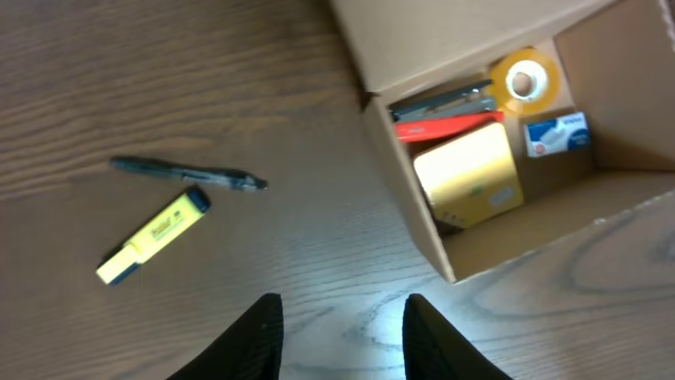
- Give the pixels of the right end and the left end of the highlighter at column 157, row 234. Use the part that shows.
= column 204, row 194 and column 103, row 280
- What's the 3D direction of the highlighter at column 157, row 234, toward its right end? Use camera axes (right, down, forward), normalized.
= x=0.77, y=-0.64, z=-0.03
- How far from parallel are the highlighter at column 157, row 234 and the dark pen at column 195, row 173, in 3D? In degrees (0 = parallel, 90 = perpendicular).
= 48°.
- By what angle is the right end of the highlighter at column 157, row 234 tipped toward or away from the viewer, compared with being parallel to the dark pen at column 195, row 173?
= 3° toward.
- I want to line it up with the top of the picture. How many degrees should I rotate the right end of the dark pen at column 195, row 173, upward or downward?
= Turn it 8° up.
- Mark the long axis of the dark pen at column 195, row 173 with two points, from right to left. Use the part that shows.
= column 267, row 184 and column 110, row 161
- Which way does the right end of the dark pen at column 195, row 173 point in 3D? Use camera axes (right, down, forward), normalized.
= x=0.99, y=0.14, z=0.02
